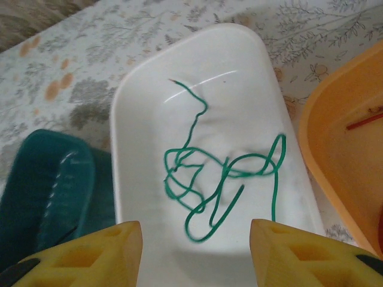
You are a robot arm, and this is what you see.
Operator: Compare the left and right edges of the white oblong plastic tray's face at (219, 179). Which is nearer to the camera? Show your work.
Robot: Normal (right, down, forward): x=-0.47, y=-0.19, z=-0.86
Result: the right edge
